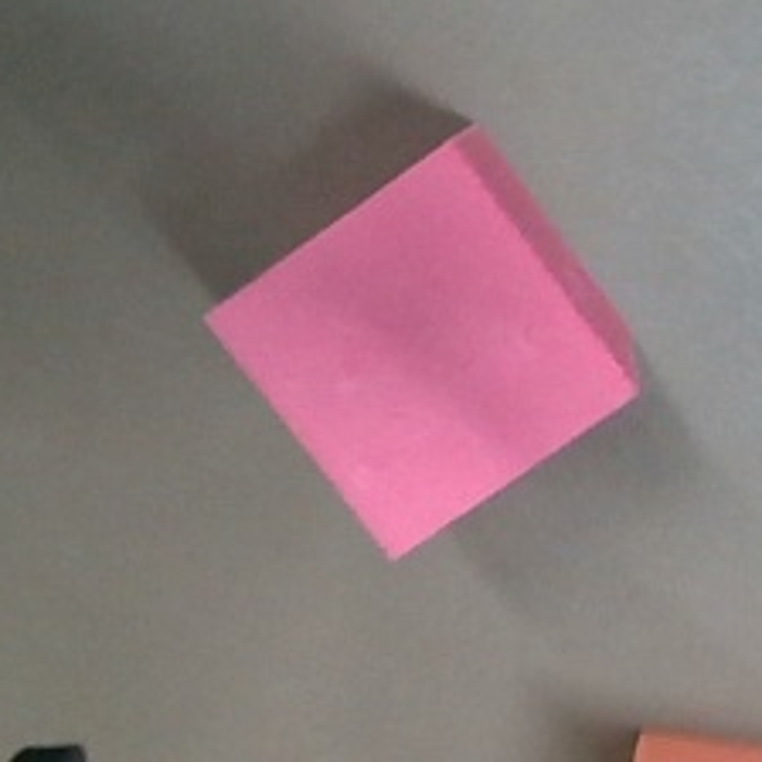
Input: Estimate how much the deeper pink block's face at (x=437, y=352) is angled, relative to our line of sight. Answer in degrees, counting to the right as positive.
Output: -6
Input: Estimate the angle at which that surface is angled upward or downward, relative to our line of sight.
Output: downward by 12 deg
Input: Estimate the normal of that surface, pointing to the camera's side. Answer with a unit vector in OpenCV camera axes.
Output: [-0.14, 0.23, -0.96]
